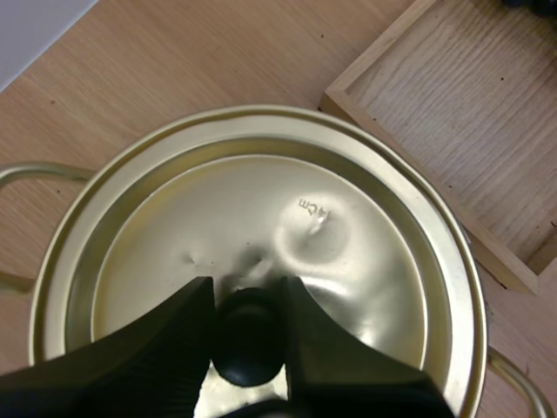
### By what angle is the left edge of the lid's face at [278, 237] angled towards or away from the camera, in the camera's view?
1 degree away from the camera

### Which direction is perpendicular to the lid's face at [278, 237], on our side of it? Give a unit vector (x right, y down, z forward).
x=-0.02, y=-0.06, z=-1.00

